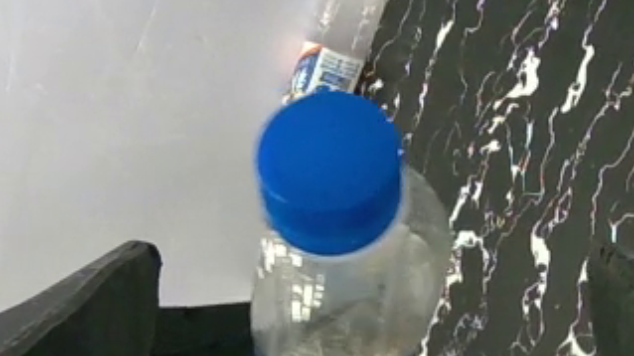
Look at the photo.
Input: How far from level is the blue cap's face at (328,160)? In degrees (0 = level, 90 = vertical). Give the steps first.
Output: Normal (right, down, forward): [-0.06, -0.38, -0.92]
Up: [-0.84, -0.18, -0.51]
Result: 54°.
